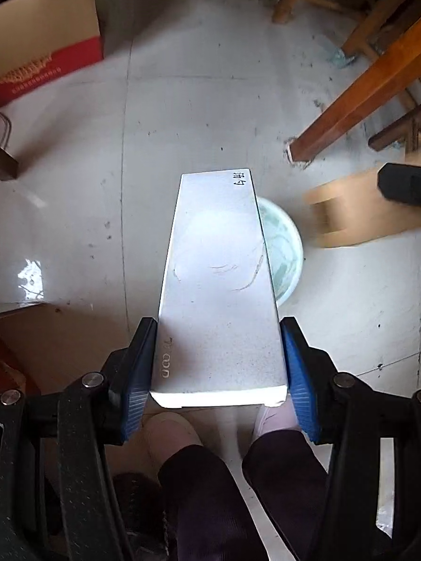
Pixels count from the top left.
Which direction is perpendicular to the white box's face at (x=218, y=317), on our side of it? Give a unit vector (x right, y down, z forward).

(-0.12, -0.56, -0.82)

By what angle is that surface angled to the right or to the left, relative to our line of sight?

7 degrees left

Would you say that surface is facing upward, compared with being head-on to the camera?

Yes

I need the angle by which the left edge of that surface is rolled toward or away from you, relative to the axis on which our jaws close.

7 degrees away

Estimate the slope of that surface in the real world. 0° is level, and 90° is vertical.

38 degrees

